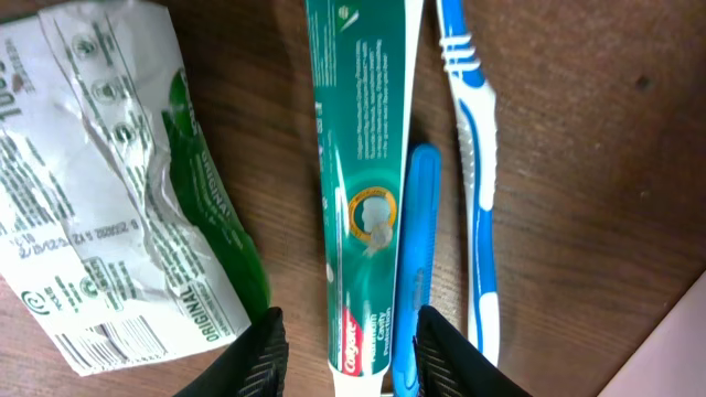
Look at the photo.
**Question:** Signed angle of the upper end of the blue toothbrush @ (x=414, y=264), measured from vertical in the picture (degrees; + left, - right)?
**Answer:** -7

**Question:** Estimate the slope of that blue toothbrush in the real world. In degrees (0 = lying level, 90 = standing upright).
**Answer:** 3°

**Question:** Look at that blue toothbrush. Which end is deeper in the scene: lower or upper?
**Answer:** lower

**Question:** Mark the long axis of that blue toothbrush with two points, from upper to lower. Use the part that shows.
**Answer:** (x=429, y=145) and (x=397, y=396)

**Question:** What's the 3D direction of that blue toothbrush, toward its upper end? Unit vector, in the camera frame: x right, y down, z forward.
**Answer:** [0.06, -0.96, -0.29]

